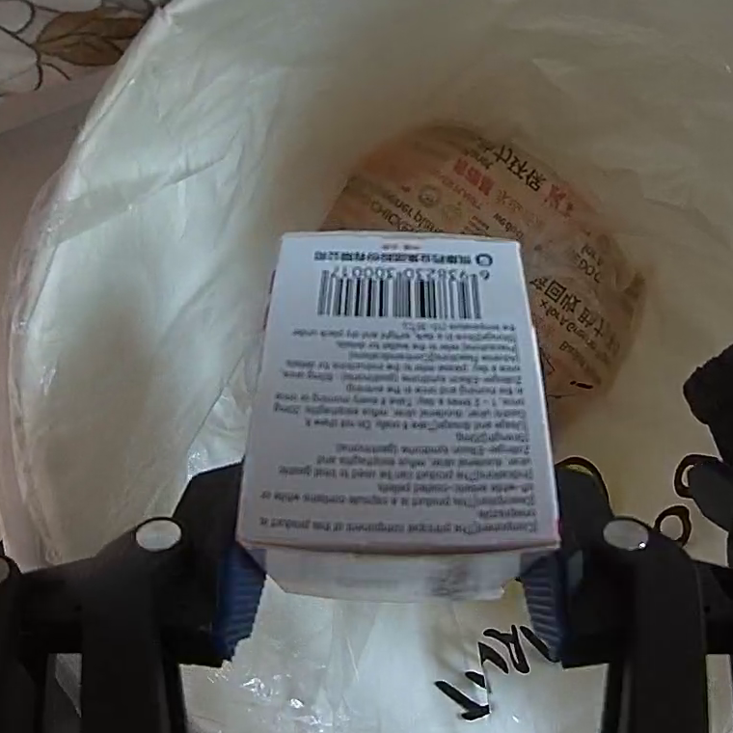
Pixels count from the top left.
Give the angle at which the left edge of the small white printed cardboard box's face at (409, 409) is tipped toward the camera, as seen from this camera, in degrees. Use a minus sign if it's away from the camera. 4
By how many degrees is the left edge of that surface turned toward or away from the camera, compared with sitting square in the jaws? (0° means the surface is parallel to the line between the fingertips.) 2 deg toward the camera
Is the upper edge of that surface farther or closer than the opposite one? farther
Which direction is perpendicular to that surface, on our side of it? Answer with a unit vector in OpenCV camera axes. [0.00, -0.51, -0.86]
